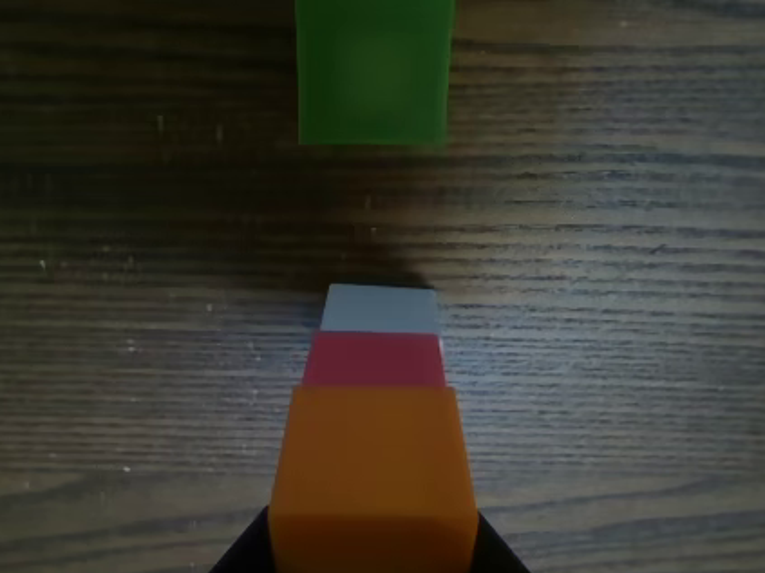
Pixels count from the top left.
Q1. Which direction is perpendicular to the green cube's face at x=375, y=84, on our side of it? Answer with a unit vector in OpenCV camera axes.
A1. (0.02, 0.33, -0.94)

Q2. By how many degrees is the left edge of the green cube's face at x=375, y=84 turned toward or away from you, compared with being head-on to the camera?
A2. 1° toward me

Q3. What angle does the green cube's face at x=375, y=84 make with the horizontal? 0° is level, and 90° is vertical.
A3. 3°

